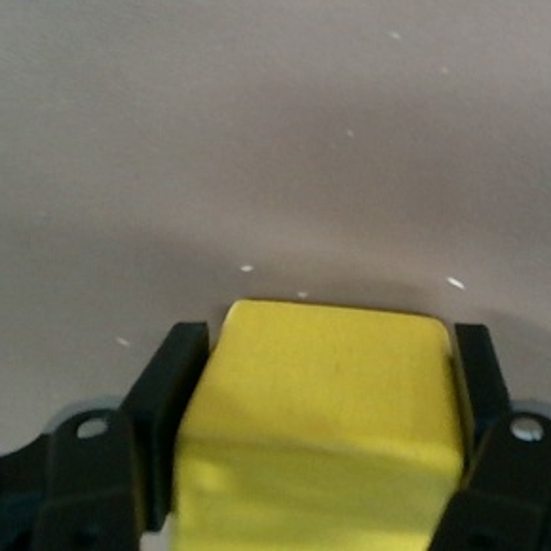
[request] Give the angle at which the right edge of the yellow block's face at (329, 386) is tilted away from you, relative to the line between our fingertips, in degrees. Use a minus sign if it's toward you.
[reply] 8
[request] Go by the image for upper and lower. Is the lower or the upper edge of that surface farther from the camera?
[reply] The upper edge.
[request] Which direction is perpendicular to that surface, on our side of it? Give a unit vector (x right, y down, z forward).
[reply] x=0.07, y=-0.89, z=-0.45
